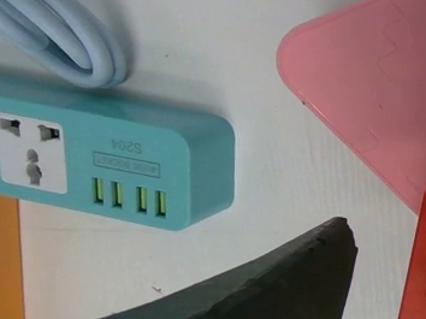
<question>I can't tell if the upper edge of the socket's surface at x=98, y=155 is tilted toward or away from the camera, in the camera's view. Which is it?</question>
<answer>Toward</answer>
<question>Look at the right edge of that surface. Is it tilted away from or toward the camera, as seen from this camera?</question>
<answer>Toward</answer>
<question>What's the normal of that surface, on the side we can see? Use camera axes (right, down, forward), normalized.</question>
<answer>(-0.59, 0.21, -0.78)</answer>
